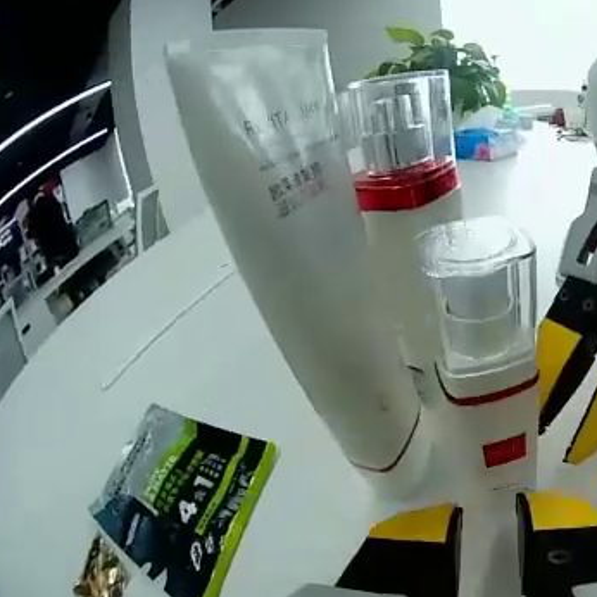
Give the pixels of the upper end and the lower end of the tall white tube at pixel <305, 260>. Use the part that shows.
<252, 12> and <411, 497>

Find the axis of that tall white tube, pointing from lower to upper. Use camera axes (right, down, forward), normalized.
[-0.36, -0.85, -0.38]

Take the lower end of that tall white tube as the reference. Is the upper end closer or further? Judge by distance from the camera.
closer

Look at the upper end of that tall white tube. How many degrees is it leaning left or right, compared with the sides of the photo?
18° left

